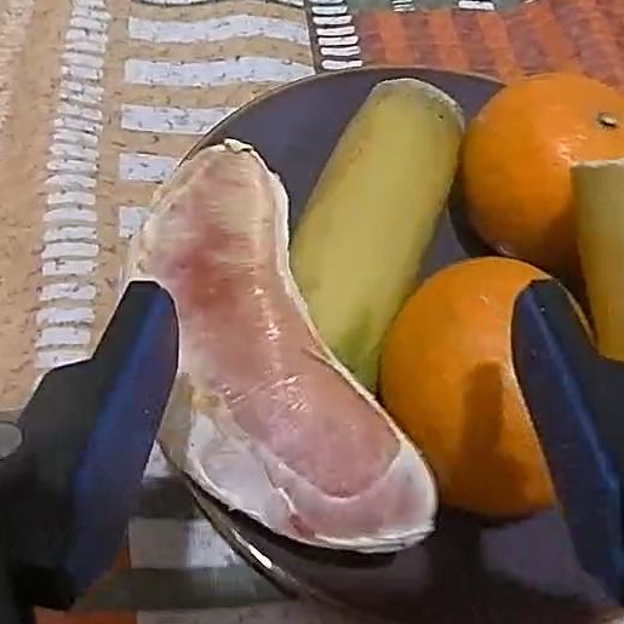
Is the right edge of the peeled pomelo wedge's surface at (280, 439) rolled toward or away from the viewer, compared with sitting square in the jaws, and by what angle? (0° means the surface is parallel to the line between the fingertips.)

toward by 8 deg

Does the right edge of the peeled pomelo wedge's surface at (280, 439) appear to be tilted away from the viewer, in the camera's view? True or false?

false

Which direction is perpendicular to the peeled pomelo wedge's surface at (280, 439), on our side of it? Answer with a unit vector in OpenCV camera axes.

(-0.16, -0.30, -0.94)

